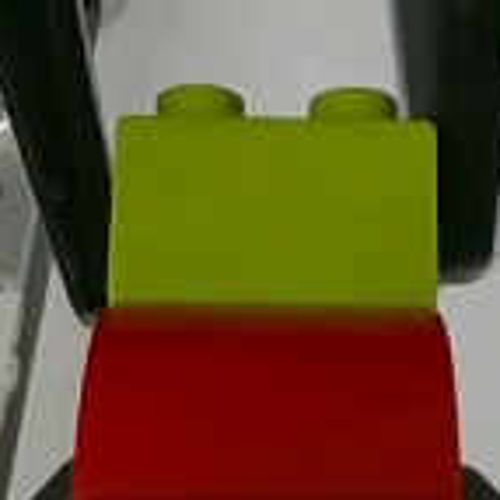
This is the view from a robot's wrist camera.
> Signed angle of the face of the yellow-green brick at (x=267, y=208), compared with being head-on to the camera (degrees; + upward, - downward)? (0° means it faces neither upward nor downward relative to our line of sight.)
17
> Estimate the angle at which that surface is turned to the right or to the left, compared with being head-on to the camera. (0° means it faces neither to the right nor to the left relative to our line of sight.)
1° left.
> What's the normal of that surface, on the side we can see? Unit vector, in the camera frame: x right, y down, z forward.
[-0.04, -0.26, -0.97]
